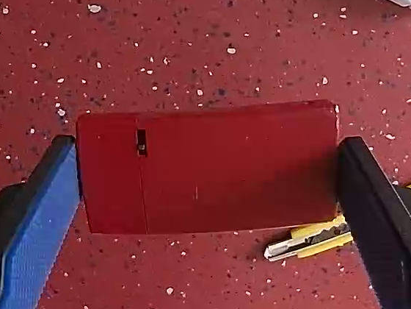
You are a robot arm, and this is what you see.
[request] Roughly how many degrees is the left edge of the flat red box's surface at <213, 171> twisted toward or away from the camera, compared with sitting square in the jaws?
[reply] 0°
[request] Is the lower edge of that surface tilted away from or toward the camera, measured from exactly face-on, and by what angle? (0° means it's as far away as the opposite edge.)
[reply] Away from the camera by 19°
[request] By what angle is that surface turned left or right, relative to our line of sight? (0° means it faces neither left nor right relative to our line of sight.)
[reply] Right by 1°
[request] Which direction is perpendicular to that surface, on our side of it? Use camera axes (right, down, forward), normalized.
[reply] x=0.01, y=0.29, z=-0.96
